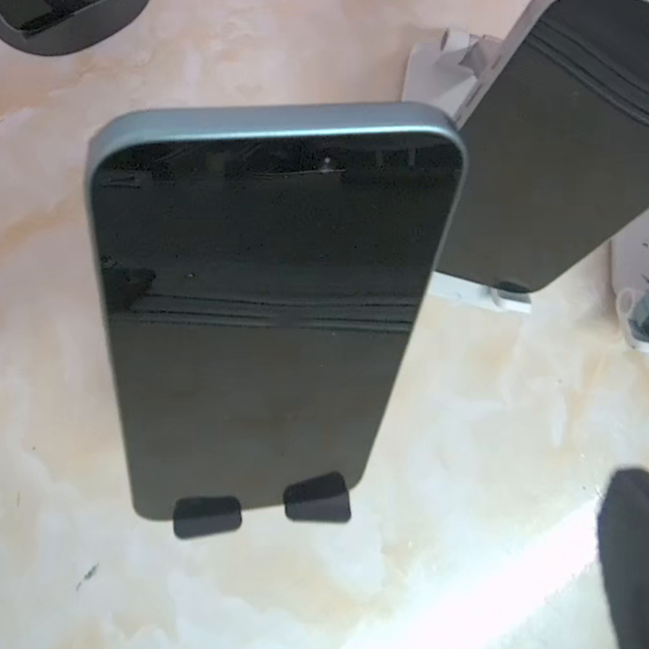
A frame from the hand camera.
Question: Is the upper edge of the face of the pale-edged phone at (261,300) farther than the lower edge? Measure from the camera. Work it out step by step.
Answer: Normal (right, down, forward): [0.18, 0.83, -0.53]
Result: Nope

